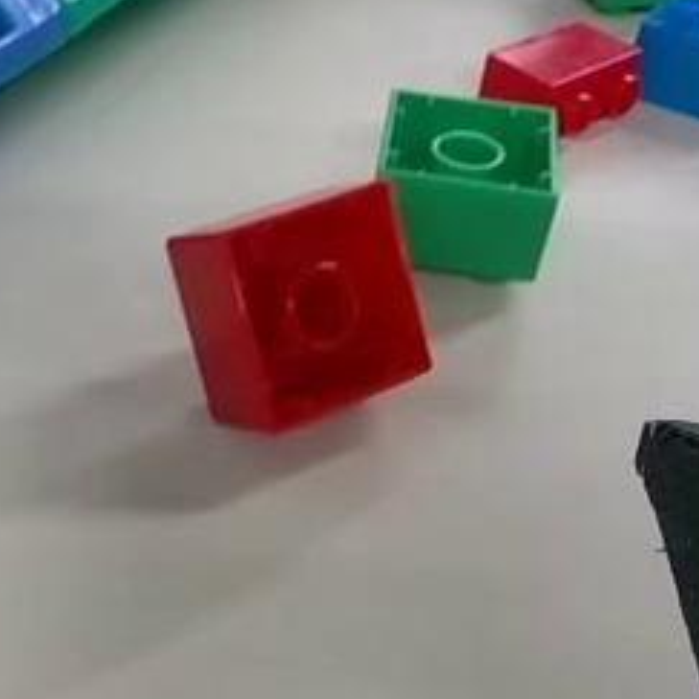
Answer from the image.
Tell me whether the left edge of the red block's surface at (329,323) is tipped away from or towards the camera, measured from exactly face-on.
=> towards
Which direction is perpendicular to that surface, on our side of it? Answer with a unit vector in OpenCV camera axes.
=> [0.45, 0.14, -0.88]
